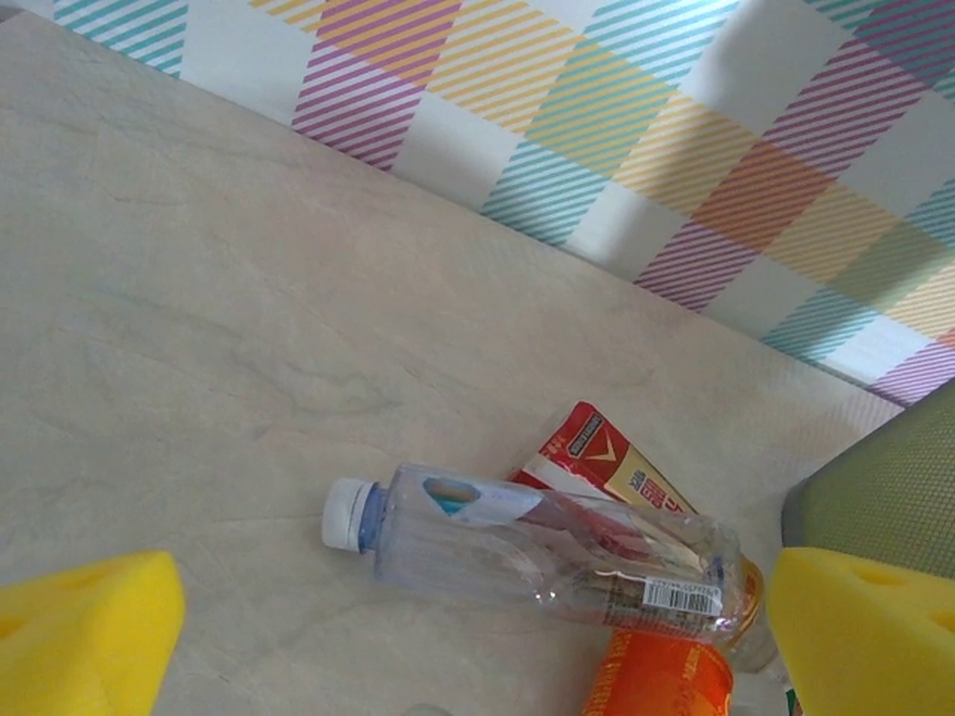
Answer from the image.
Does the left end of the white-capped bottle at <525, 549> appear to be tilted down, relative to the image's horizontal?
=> Nope.
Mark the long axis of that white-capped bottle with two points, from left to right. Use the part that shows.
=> <326, 505> and <744, 596>
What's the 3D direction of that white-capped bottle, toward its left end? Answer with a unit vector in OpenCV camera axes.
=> (-0.97, -0.17, 0.15)
